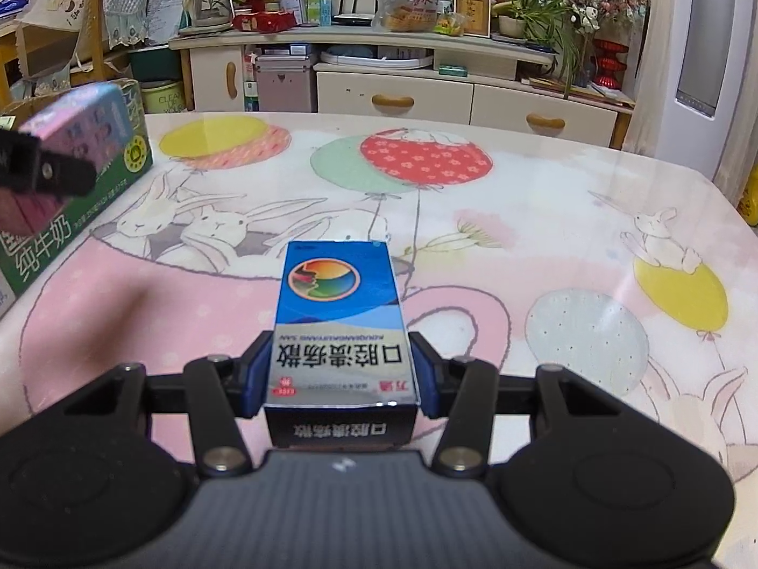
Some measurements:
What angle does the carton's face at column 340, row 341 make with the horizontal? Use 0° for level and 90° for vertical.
6°
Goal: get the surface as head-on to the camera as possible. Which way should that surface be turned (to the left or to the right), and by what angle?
0°
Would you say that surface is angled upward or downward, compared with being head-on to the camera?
up
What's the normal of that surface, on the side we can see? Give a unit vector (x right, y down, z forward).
[0.05, -0.79, -0.61]
